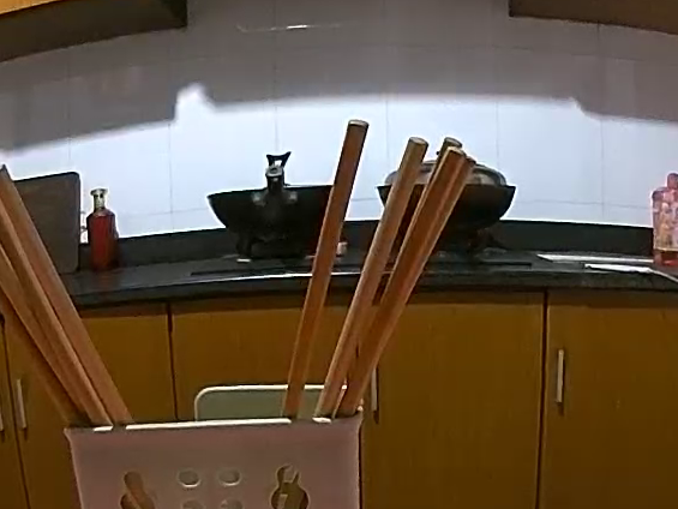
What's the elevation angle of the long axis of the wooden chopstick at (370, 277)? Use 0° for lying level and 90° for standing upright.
65 degrees
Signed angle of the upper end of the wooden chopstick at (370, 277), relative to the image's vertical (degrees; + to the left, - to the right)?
-19
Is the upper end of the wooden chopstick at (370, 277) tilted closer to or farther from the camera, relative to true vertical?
closer
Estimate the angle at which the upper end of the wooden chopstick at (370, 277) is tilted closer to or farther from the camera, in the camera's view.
21 degrees closer
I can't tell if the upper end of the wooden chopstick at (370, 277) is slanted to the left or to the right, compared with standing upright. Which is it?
right
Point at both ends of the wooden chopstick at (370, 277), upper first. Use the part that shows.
(420, 139) and (322, 418)
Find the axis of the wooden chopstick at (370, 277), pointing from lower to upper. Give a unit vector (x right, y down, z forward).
(0.29, -0.90, -0.33)
